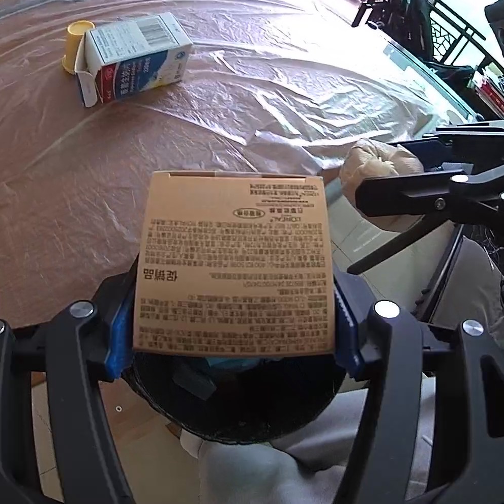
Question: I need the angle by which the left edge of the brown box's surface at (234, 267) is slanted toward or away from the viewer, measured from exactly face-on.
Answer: 4 degrees toward

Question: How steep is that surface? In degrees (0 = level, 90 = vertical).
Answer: 10 degrees

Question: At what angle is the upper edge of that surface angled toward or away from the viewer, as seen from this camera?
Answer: 11 degrees away

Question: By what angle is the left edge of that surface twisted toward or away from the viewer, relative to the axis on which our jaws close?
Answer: 3 degrees toward

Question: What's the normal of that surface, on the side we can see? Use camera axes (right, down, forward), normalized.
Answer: x=0.12, y=-0.25, z=-0.96

